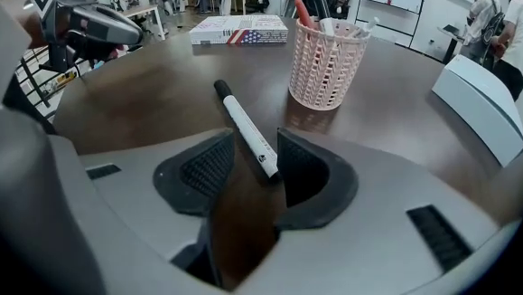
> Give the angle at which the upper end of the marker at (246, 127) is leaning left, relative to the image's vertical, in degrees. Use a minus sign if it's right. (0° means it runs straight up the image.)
33
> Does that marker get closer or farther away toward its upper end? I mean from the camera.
farther away
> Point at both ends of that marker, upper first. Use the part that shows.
(217, 80) and (280, 176)
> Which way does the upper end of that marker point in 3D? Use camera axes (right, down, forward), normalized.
[-0.54, -0.77, 0.34]
